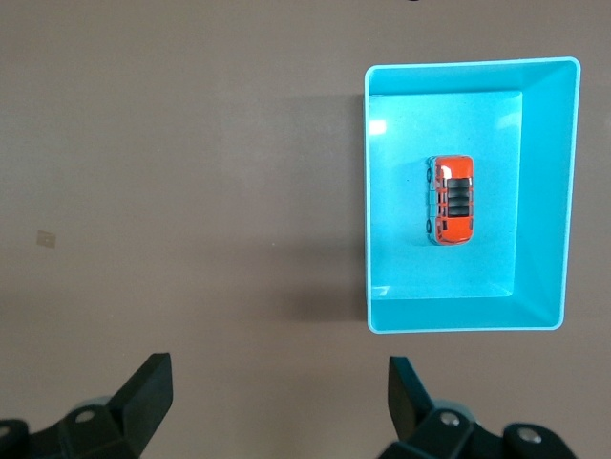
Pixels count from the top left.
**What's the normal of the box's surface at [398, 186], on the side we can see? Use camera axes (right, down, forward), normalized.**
x=-0.06, y=0.14, z=-0.99

